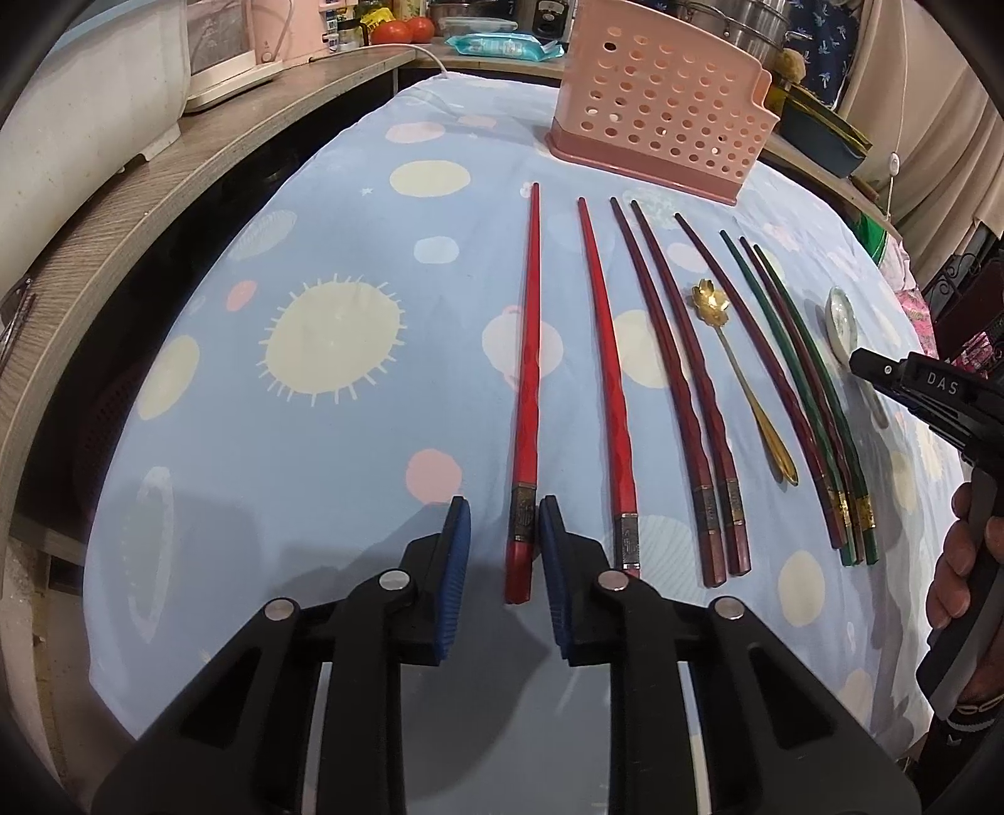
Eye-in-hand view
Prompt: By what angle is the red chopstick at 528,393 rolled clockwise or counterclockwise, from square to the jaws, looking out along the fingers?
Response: 6° clockwise

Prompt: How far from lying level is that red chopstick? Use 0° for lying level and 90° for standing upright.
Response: 0°

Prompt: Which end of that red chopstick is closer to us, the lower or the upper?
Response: the lower end

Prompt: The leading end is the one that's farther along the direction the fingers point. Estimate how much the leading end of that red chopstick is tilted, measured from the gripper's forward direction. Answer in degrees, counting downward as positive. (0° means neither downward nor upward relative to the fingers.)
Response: -46

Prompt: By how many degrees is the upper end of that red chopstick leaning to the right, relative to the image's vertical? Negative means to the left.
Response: 3

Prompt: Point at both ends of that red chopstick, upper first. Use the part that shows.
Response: 536,183 and 516,604

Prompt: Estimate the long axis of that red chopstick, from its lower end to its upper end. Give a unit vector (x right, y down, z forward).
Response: (0.08, -0.87, 0.48)

